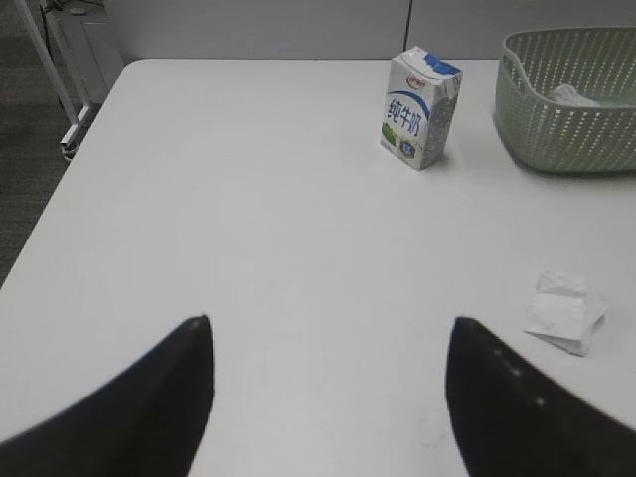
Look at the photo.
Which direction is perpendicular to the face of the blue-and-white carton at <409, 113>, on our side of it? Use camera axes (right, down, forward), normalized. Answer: [-0.82, 0.38, -0.42]
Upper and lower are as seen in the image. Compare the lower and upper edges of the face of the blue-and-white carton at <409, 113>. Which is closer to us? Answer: upper
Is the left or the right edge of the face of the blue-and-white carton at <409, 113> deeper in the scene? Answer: left
